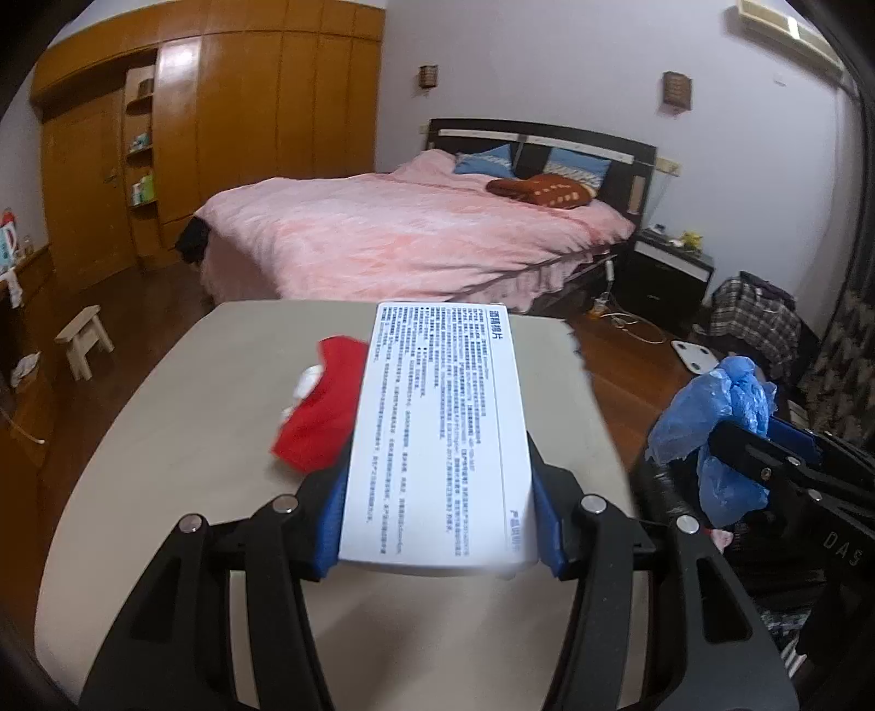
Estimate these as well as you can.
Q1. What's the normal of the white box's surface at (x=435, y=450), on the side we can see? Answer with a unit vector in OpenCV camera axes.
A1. [0.03, -0.64, -0.77]

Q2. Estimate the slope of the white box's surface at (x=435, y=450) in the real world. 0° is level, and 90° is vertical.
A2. 15°

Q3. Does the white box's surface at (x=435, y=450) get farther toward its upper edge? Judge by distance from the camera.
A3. yes

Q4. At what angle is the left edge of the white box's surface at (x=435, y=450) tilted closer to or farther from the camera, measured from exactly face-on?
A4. 1° closer to the camera

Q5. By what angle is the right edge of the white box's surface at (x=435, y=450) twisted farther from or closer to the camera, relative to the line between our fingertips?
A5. 1° farther from the camera

